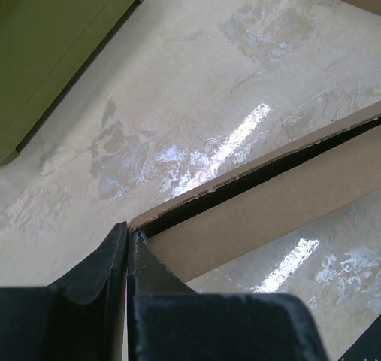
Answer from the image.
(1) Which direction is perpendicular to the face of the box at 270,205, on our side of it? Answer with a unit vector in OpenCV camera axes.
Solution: x=0.06, y=-0.13, z=-0.99
